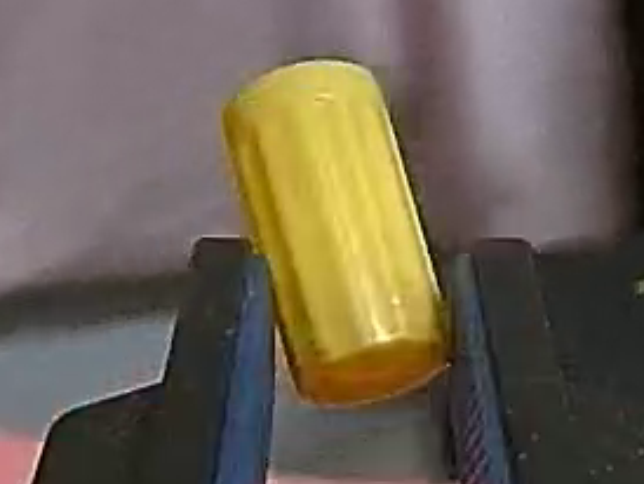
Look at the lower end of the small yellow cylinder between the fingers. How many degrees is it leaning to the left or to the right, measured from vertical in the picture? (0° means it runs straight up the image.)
14 degrees right
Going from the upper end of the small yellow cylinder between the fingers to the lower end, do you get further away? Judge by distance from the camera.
no
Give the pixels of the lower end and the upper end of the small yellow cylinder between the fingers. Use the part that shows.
column 381, row 399 and column 294, row 63
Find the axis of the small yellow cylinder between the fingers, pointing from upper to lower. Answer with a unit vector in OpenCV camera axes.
[0.22, 0.90, -0.37]
